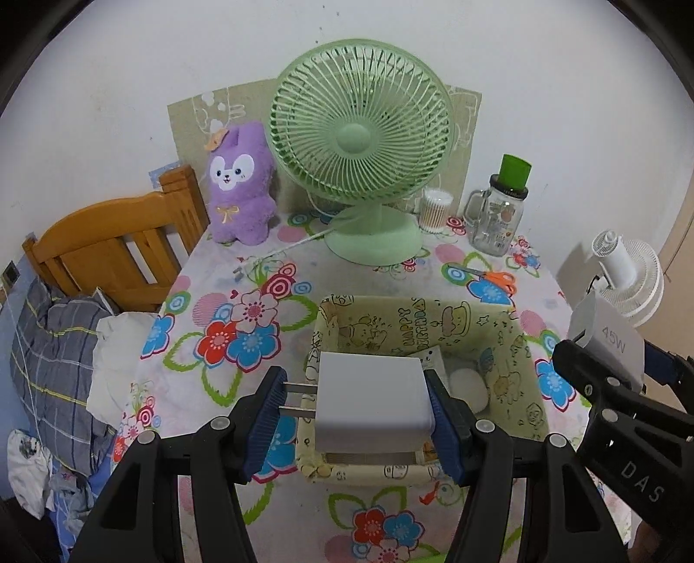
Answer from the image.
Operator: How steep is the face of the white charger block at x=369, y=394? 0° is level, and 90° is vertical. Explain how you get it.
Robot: Normal (right, down, forward): [0.02, -0.76, -0.64]
Up: [0.00, -0.71, -0.70]
Result: 5°
